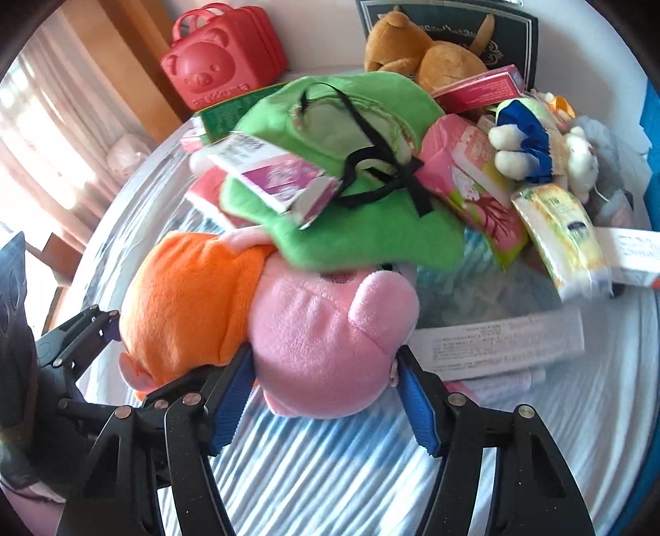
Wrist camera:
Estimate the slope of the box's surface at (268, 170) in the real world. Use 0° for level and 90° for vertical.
8°
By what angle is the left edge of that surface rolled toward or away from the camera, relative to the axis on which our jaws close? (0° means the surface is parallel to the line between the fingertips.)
away by 19°
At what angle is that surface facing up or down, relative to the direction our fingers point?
up by 33°
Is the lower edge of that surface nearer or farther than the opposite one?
nearer
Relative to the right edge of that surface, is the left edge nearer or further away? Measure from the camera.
further away
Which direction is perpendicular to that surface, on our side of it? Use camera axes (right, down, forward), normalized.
[-0.31, -0.34, -0.89]
